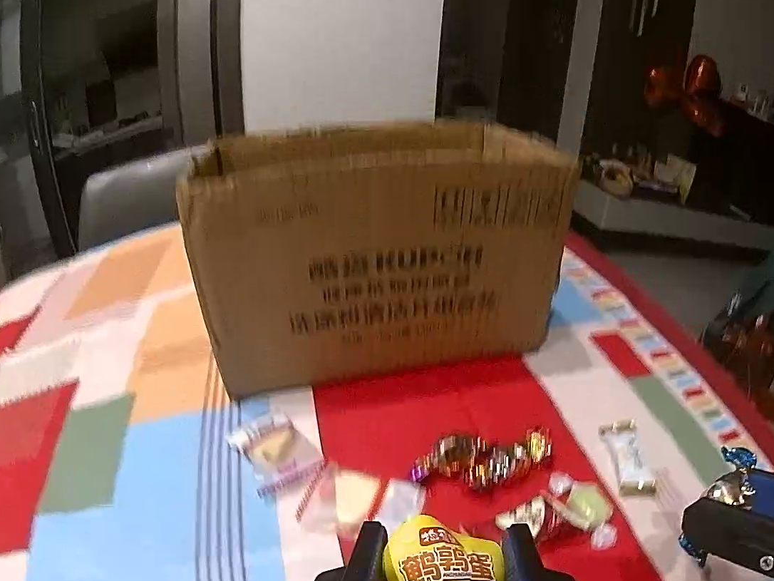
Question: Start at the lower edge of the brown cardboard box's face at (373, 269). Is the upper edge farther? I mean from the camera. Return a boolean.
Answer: False

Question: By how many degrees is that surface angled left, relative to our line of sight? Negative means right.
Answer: -12

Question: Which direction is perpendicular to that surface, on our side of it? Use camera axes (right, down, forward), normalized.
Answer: (0.20, 0.51, -0.84)

